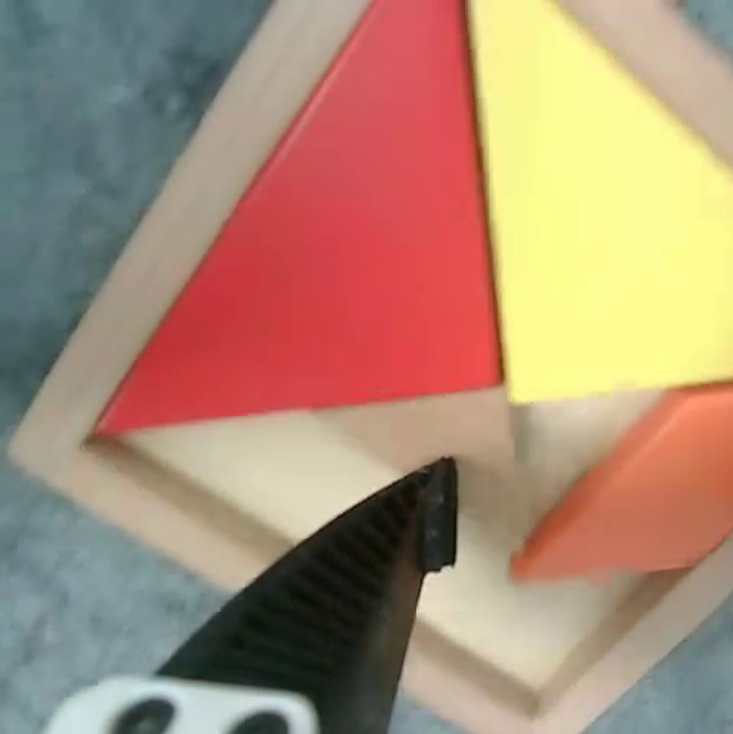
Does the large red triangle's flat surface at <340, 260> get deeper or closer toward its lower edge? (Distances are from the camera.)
Deeper.
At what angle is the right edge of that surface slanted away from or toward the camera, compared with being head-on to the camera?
Toward by 12°.
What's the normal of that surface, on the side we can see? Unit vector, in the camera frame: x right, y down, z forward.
x=-0.16, y=0.38, z=-0.91
